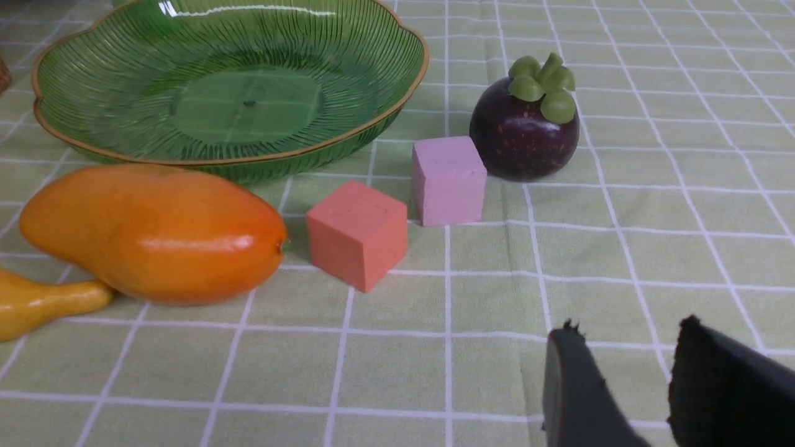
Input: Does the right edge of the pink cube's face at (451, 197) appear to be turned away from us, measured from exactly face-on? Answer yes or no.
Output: yes
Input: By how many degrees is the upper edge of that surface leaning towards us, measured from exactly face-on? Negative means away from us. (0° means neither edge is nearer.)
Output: 40
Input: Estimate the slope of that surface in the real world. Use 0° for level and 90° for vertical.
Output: 89 degrees
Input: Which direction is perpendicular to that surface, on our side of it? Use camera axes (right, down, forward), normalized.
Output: [0.09, 0.67, -0.74]
